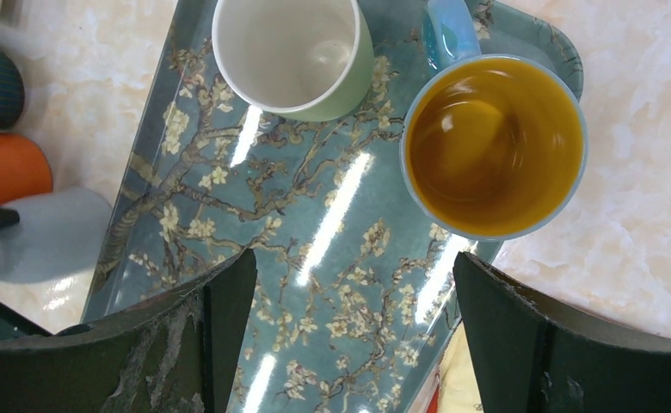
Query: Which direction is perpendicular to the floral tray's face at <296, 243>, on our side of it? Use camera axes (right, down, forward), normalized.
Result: [-0.25, 0.14, -0.96]
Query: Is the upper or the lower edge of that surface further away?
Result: The lower edge
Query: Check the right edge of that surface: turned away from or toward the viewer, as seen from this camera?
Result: Toward the viewer
